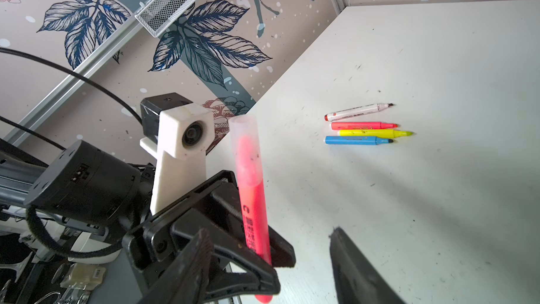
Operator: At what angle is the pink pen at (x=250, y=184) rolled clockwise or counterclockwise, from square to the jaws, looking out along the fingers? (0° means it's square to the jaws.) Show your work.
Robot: Ends: upper (x=241, y=115); lower (x=261, y=267)
Axis, lower to upper (right, down, forward): x=-0.08, y=-0.88, z=-0.47
Fingers: x=-0.01, y=-0.56, z=0.83
Result: 5 deg counterclockwise
